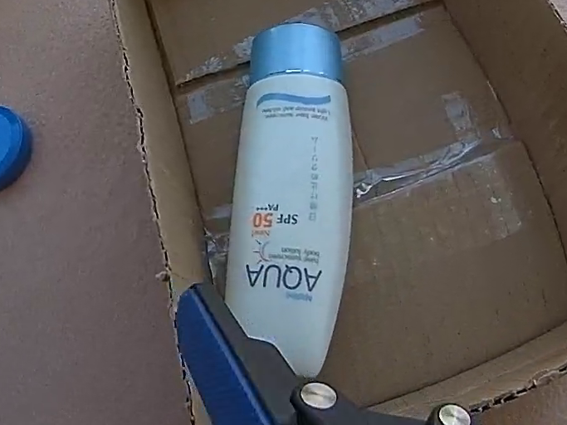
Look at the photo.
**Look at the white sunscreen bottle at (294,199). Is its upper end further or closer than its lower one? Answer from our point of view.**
Further.

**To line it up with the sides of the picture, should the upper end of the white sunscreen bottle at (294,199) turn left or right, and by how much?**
Turn it 3° left.

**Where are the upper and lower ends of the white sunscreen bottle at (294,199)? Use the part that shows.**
(294,23) and (273,374)

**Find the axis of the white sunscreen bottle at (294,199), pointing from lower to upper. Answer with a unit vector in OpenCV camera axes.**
[0.06, -0.94, 0.33]

